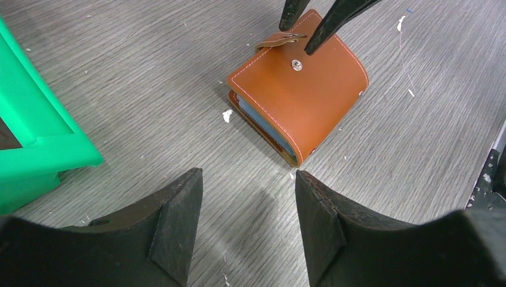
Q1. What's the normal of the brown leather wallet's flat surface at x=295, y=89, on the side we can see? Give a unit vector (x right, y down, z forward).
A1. (0.32, -0.30, -0.90)

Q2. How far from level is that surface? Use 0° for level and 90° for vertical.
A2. 3 degrees

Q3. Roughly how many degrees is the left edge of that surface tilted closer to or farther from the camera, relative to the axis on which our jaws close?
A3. closer to the camera by 19 degrees

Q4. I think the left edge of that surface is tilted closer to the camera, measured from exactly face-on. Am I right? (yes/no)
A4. yes

